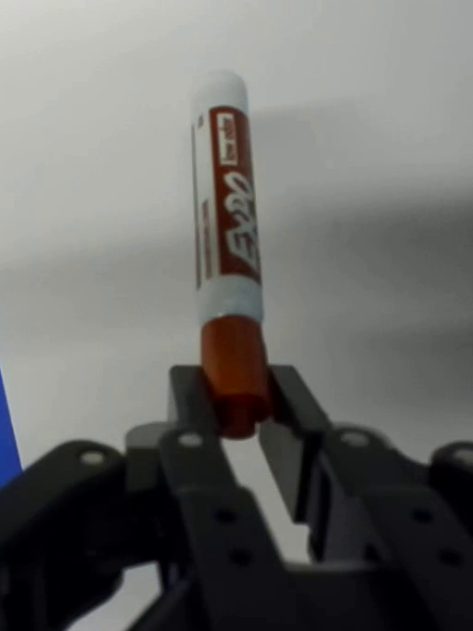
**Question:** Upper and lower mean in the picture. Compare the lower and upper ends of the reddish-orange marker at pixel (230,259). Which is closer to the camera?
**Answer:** the lower end

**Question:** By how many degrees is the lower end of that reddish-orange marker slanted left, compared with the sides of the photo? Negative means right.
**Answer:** -3

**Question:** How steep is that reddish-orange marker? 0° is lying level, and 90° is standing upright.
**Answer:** 55°

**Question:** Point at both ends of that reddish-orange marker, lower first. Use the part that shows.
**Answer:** (240,437) and (219,72)

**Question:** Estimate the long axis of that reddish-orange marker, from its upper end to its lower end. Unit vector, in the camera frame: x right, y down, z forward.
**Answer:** [0.05, 0.83, -0.56]

